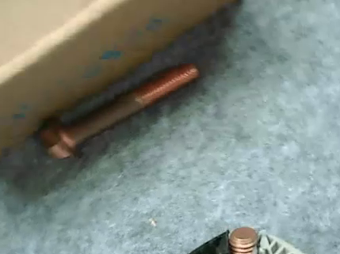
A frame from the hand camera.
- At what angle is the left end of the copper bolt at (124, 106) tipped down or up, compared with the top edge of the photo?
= 30° down
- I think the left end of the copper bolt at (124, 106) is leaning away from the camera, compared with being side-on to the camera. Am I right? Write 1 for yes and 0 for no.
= 1
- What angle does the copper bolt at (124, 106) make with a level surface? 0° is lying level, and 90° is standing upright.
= 5°
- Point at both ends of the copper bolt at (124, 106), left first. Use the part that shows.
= (48, 150) and (195, 66)
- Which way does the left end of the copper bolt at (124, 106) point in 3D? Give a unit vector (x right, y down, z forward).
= (-0.86, 0.50, 0.12)
